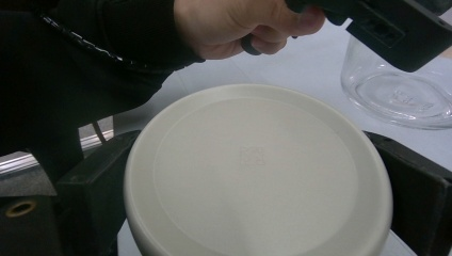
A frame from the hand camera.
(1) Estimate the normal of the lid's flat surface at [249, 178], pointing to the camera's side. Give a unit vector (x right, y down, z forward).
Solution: [-0.01, -0.67, -0.74]
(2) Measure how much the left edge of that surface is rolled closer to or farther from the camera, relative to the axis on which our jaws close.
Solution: 1 degree farther
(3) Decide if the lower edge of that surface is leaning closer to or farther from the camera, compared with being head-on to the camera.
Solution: Closer
